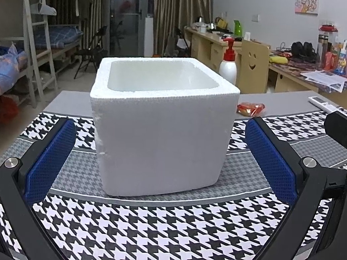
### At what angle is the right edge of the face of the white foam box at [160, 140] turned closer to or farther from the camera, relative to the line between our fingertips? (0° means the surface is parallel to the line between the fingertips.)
Farther by 10 degrees.

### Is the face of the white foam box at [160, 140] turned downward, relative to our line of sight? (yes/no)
Yes.

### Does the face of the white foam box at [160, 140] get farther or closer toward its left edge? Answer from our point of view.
Closer.

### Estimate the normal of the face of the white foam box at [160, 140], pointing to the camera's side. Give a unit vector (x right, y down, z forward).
[0.24, 0.54, -0.81]

